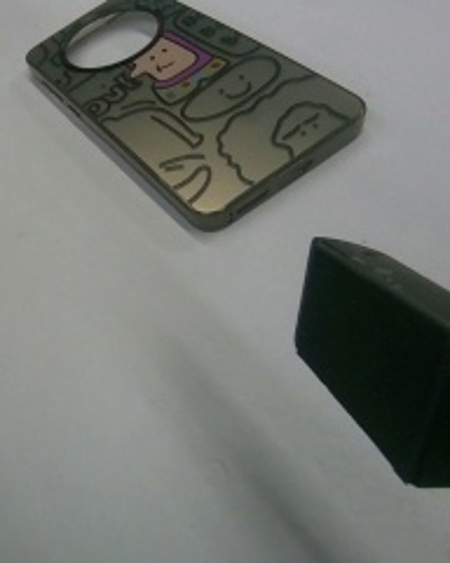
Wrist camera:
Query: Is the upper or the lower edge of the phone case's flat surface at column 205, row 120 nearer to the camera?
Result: Lower
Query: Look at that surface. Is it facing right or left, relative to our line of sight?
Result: Left
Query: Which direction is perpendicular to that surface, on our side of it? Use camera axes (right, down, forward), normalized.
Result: [-0.07, -0.52, -0.85]
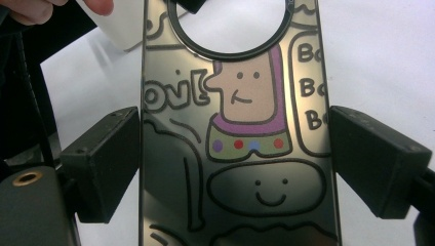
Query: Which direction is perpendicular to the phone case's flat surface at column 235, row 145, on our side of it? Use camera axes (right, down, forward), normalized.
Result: [-0.03, -0.09, -1.00]
